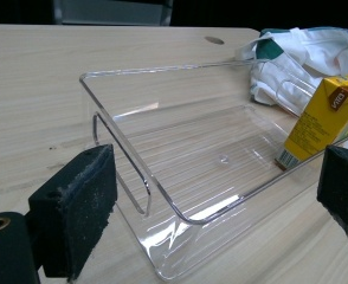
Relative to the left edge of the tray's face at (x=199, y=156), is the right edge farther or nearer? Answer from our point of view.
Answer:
Farther.
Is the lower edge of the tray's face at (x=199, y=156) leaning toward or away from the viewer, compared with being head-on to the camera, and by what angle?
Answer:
Toward by 47 degrees.
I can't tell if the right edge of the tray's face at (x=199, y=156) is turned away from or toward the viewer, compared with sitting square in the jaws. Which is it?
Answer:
Away.
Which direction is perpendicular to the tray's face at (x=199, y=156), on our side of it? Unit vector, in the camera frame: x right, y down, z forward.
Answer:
(0.19, -0.74, -0.65)
